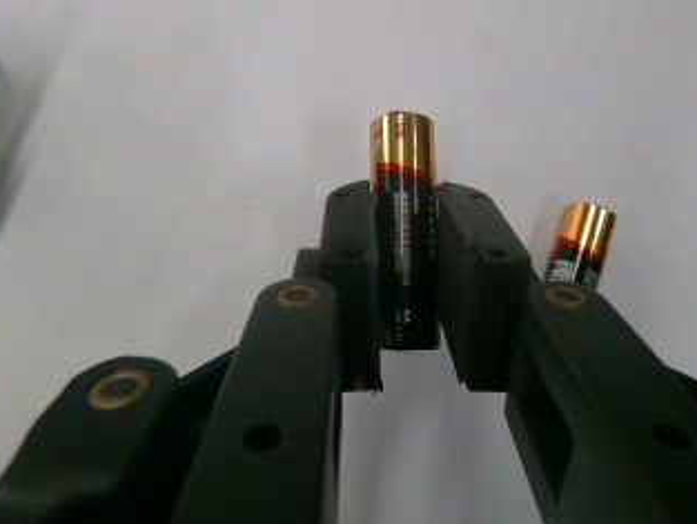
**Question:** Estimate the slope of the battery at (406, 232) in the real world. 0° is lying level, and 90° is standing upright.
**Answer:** 3 degrees.

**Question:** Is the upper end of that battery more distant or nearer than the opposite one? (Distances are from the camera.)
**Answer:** More distant.

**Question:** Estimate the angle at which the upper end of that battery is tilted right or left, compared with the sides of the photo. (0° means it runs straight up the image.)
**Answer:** Left by 3 degrees.

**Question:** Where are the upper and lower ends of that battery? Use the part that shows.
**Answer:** (400, 111) and (412, 349)

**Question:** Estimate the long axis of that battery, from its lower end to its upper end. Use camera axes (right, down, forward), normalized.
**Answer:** [-0.04, -0.99, 0.09]

